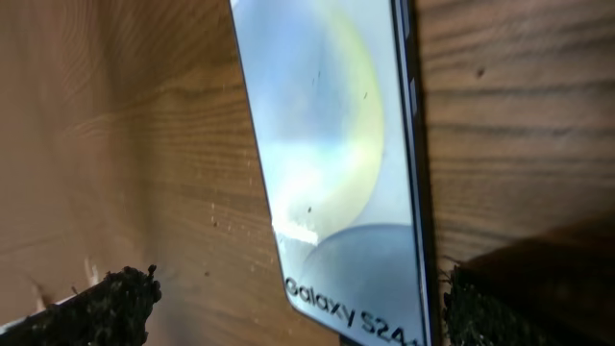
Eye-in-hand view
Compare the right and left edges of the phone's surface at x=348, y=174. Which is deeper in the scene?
left

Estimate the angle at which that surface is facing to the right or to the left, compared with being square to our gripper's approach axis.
left by 43°

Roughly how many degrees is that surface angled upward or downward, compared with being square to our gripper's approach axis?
up by 3°

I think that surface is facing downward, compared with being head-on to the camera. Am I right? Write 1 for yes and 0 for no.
1

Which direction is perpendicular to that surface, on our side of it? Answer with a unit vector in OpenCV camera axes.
(-0.69, 0.26, -0.68)

